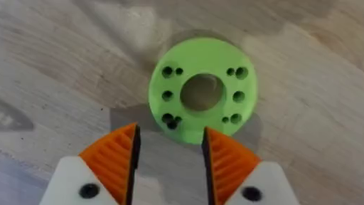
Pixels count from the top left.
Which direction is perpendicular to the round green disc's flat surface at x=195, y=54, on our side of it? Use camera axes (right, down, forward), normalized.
(0.05, 0.29, -0.96)

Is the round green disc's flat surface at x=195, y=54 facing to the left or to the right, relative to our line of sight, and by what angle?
To the right by 6°.

